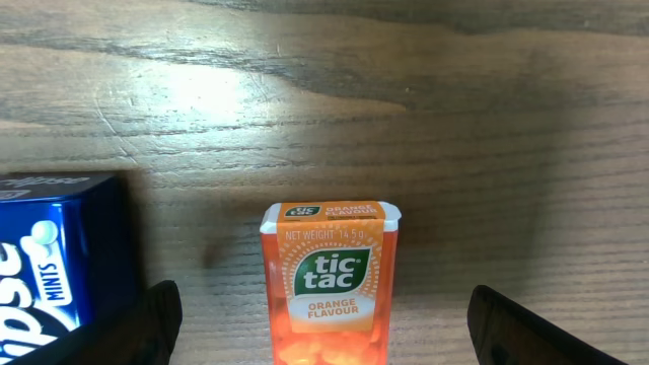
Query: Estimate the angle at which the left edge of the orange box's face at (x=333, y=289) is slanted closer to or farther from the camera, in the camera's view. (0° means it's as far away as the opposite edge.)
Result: closer to the camera by 8 degrees
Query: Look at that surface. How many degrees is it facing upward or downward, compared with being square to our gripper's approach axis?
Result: upward by 11 degrees
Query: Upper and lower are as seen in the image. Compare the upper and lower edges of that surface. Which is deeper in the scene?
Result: the lower edge
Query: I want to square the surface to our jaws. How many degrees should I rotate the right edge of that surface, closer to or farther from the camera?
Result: turn it closer to the camera by 8 degrees
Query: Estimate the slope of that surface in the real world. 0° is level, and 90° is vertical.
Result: 2 degrees
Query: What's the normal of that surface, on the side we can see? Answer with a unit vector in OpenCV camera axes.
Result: (0.09, 0.27, -0.96)
